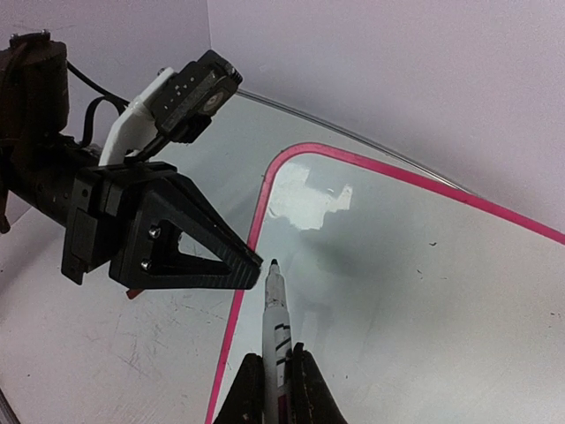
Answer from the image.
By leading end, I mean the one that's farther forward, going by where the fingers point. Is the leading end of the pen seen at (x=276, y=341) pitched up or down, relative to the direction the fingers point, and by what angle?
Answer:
1 degree up
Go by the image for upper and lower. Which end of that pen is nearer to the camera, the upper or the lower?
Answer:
Lower
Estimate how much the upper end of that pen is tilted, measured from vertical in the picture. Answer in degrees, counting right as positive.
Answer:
0
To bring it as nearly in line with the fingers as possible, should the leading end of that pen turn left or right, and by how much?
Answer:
0 degrees
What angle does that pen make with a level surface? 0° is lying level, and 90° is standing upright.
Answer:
23 degrees
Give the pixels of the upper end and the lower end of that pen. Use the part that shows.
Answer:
(x=276, y=259) and (x=276, y=423)
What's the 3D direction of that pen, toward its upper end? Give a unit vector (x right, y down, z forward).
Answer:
(-0.02, -0.46, 0.89)
